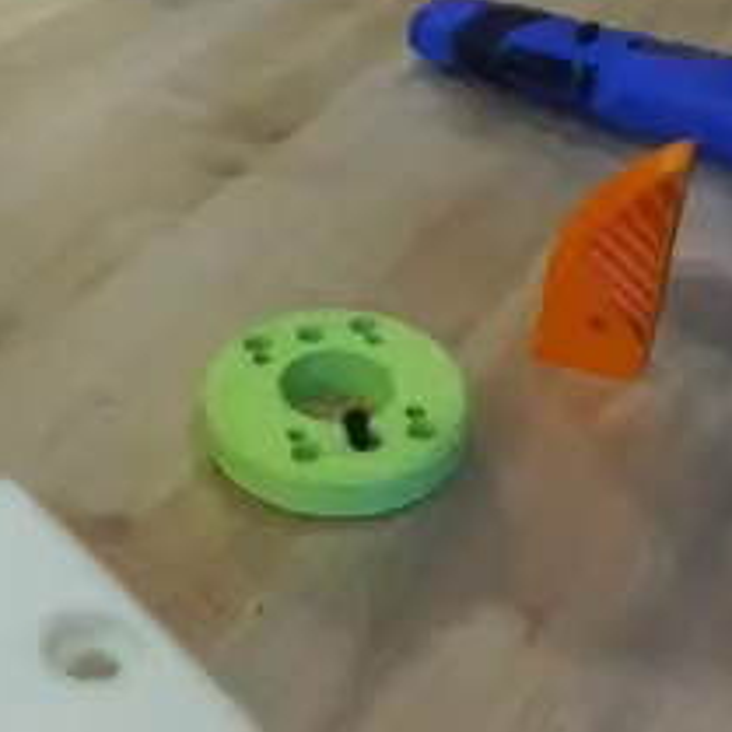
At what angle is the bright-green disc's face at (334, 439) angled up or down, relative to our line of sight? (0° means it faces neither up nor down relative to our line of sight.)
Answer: 47° up
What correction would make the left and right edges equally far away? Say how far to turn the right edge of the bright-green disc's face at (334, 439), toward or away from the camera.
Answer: turn it 2° toward the camera
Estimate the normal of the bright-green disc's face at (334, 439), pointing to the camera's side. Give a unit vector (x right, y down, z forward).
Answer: x=0.04, y=-0.77, z=-0.64
